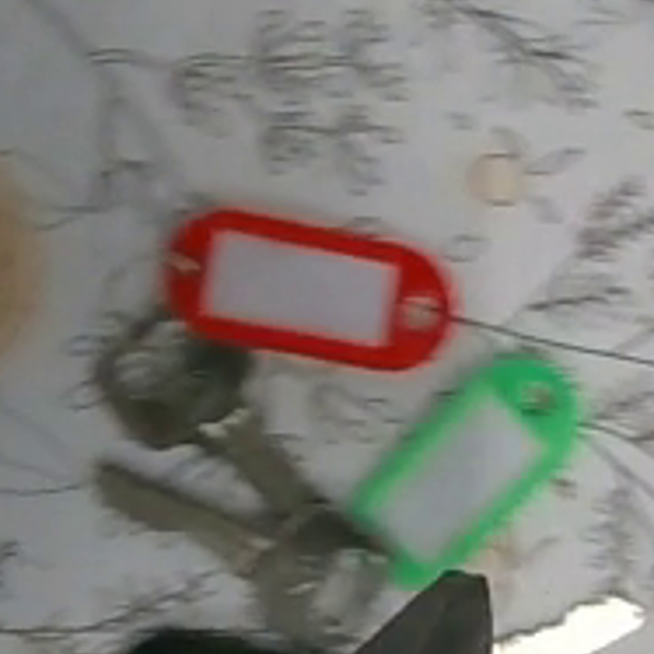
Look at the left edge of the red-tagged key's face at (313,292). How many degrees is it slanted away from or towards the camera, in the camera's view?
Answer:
towards the camera by 2 deg
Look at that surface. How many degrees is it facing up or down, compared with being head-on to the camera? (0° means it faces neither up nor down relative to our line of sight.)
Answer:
0 deg
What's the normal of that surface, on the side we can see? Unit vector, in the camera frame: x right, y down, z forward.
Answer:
(0.04, 0.03, -1.00)
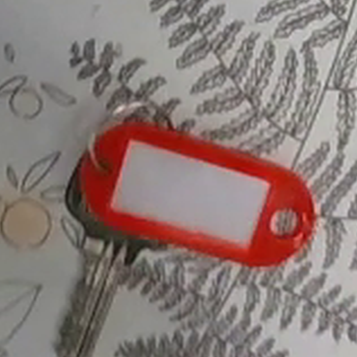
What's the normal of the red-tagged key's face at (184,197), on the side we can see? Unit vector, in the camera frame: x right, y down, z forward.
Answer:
(0.17, 0.14, -0.98)
